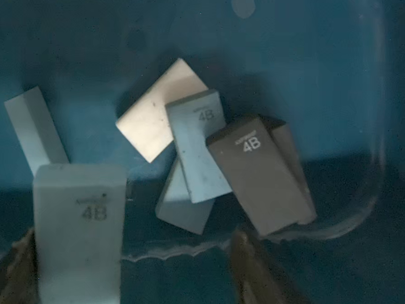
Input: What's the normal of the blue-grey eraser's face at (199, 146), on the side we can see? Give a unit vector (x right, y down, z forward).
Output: x=0.23, y=0.32, z=-0.92
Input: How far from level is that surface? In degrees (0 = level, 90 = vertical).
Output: 3°
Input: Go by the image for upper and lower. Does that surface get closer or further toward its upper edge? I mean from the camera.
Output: Closer
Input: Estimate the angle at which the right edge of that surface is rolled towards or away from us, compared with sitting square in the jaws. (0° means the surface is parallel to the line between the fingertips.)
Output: 2° away from us
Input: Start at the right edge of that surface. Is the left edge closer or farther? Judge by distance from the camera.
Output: Closer
